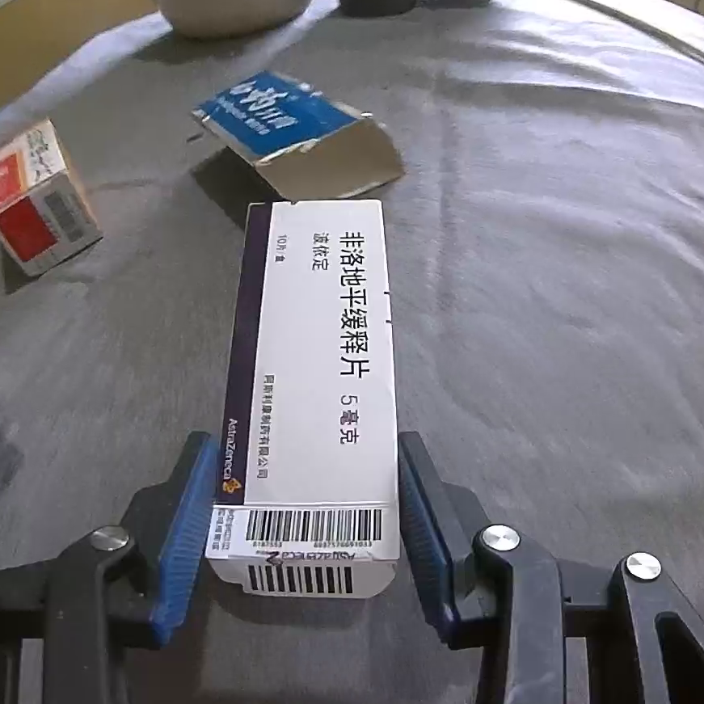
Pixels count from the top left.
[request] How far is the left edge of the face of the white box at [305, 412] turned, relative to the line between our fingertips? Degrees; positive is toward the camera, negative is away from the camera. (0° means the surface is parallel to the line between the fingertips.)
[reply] -9
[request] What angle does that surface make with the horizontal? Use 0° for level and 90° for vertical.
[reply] 2°
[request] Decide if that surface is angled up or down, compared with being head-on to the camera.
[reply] Up
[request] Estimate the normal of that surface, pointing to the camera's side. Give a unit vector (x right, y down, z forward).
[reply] [-0.06, -0.51, -0.86]
